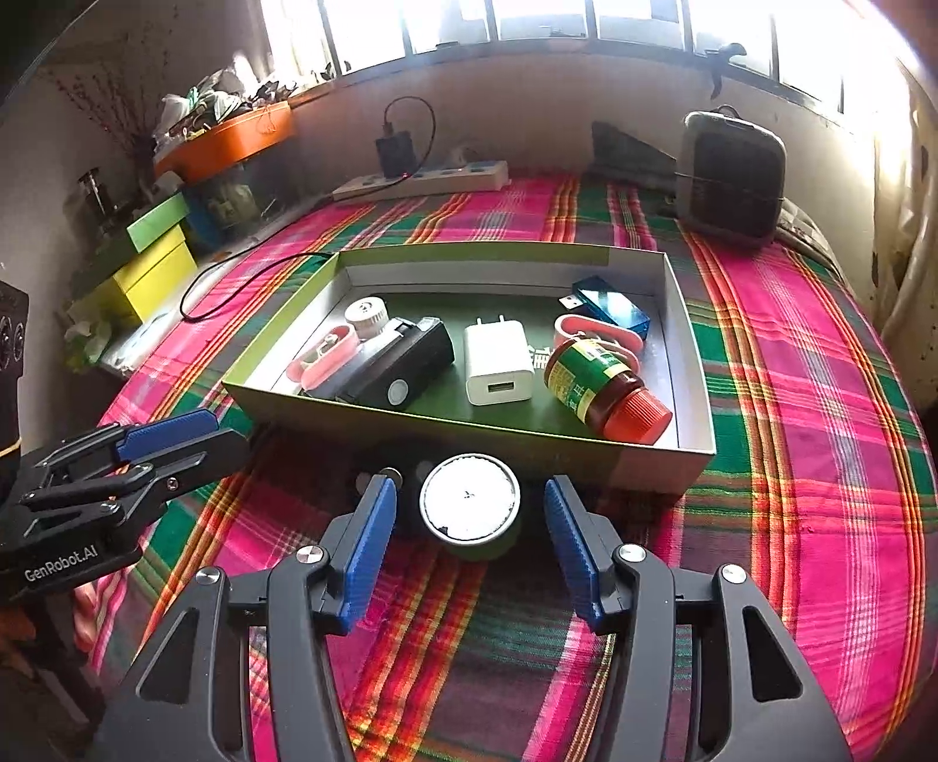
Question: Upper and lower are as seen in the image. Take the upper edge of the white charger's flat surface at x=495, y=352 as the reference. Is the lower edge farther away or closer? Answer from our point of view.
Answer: closer

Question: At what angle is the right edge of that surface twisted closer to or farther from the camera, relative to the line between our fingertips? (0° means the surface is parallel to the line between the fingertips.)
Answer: 7° closer

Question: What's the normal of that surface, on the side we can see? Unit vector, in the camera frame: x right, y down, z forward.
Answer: x=-0.12, y=-0.69, z=-0.71

